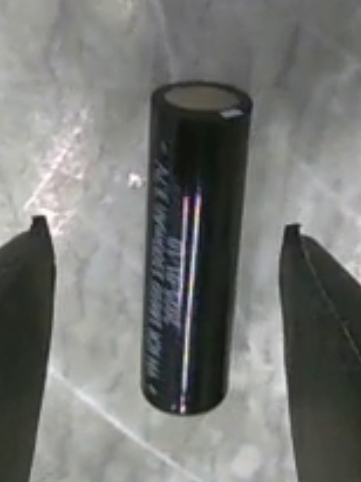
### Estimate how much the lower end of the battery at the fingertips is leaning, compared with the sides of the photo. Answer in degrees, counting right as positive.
-3

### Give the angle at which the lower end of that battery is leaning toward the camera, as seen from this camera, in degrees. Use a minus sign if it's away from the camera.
-31

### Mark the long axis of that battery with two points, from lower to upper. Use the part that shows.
[184, 415] and [200, 82]

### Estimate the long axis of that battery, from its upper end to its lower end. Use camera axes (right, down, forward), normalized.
x=-0.04, y=0.87, z=0.49

